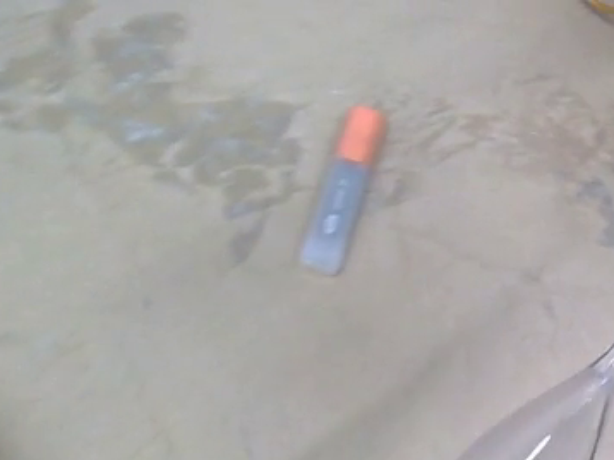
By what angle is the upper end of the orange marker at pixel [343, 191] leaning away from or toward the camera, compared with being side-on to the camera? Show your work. Ends: upper [369, 108]; lower [319, 271]
Axis, lower to upper (right, down, forward): (0.29, -0.86, 0.43)
Result: 29° away
